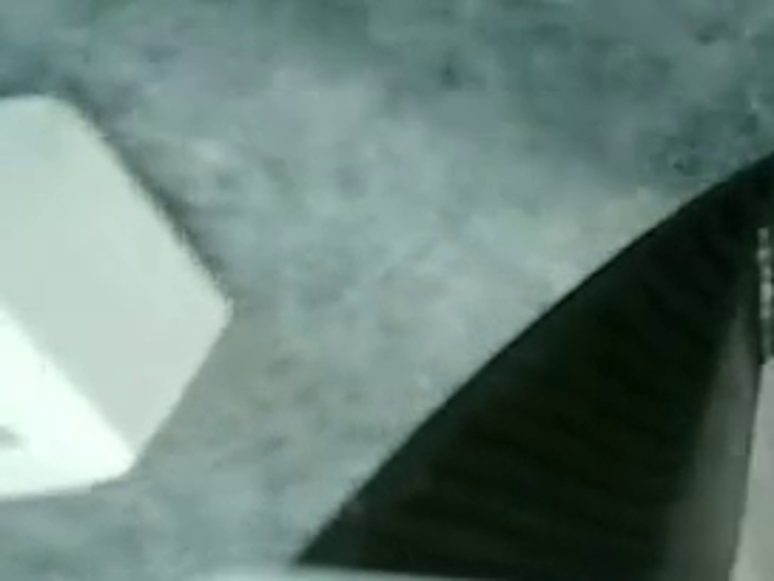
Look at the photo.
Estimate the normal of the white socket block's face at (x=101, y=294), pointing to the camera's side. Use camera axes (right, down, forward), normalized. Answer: x=0.85, y=-0.10, z=-0.51
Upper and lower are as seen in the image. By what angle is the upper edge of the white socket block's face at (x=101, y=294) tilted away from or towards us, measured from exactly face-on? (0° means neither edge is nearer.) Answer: Away from us by 8 degrees.
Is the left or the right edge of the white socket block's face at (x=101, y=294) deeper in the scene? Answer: The right edge.
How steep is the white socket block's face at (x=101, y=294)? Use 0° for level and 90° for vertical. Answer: 89 degrees.
